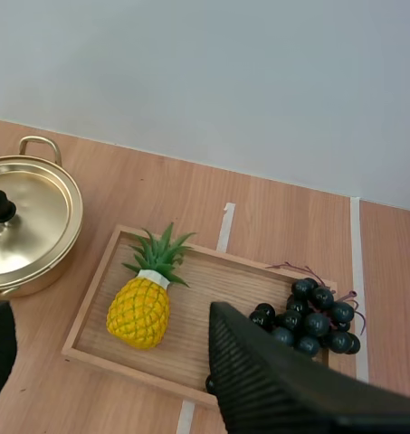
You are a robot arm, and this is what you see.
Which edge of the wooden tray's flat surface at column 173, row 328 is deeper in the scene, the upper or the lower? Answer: Upper.
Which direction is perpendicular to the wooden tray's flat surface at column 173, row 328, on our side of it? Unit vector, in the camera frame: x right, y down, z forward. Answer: [0.12, -0.56, -0.82]
